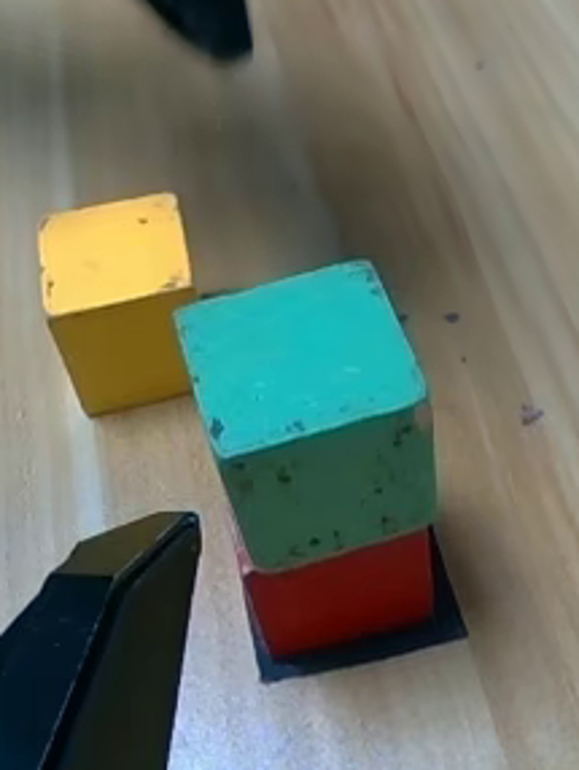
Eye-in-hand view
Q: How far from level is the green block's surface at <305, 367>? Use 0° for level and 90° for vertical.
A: 1 degree
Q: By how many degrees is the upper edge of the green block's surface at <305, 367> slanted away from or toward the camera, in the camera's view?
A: away from the camera by 43 degrees
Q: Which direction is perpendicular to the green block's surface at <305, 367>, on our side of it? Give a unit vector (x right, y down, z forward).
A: (-0.16, -0.66, -0.73)
